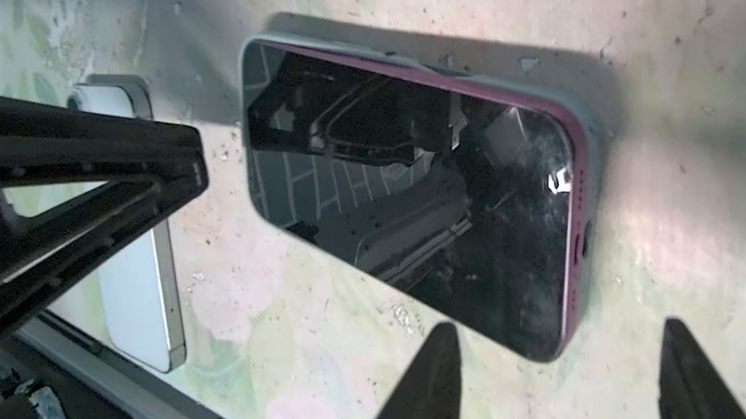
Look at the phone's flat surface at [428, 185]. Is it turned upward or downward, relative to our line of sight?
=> downward
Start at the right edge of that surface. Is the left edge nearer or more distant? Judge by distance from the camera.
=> more distant
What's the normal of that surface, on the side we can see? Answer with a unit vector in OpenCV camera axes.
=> (-0.72, 0.33, -0.61)
